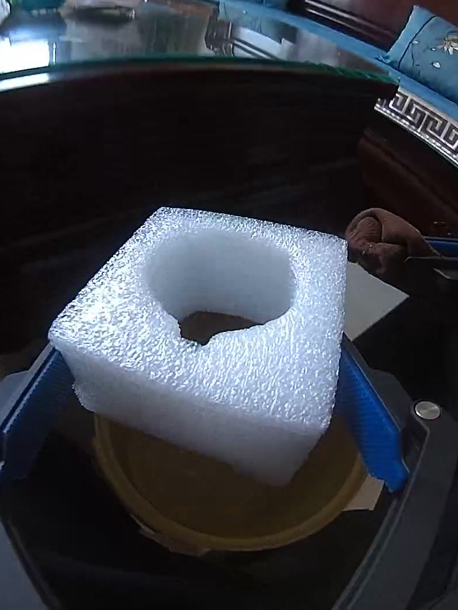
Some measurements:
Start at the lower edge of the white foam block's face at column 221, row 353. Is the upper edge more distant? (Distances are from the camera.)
yes
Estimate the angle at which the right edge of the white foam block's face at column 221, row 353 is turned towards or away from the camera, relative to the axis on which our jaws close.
0°
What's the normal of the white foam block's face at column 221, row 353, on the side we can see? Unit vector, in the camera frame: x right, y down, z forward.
(0.07, -0.71, -0.71)
